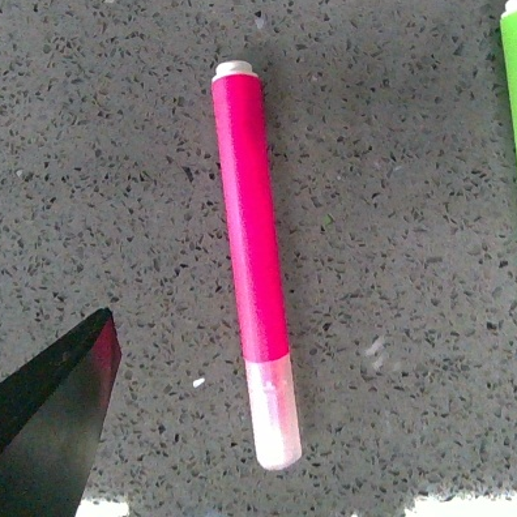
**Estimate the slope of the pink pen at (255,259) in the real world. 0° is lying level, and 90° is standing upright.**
0°.

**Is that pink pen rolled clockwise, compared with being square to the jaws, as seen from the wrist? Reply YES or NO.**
NO

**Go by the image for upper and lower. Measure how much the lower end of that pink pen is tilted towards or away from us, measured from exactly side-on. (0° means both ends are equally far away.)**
Away from us by 5°.

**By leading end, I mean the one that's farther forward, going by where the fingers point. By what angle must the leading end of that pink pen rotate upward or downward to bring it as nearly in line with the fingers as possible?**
Turn it downward by 59°.

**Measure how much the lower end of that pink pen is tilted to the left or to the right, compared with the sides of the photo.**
To the right by 7°.

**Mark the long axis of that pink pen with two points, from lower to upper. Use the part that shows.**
(280,469) and (232,61)

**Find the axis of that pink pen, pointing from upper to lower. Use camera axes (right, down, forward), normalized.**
(0.12, 0.99, 0.08)

